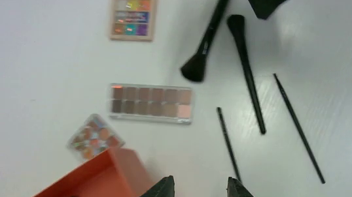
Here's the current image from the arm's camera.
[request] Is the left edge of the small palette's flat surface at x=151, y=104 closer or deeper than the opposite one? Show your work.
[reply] Normal (right, down, forward): [-0.29, -0.18, -0.94]
Result: deeper
